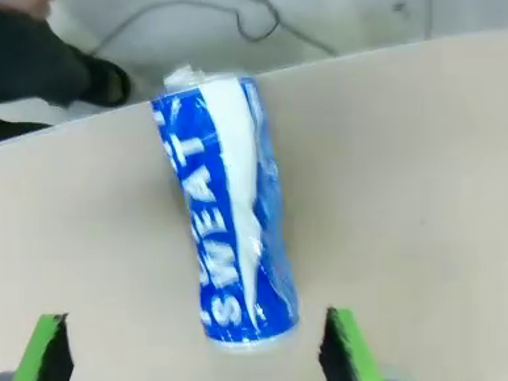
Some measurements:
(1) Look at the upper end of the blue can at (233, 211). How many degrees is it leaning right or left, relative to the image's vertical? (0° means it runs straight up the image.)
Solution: Left by 10 degrees.
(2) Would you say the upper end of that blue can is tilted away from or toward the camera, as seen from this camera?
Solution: Toward the camera.
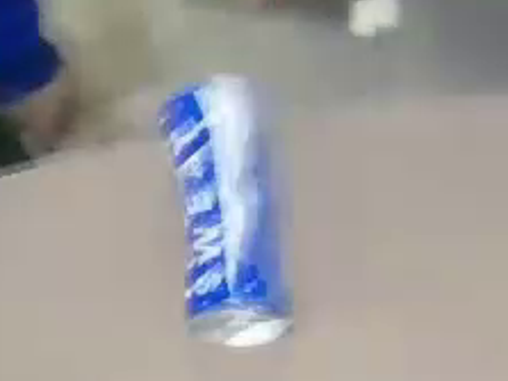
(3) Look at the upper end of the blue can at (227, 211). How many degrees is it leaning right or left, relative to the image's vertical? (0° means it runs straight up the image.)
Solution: Left by 8 degrees.
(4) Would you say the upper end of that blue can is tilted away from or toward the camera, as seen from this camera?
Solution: Away from the camera.
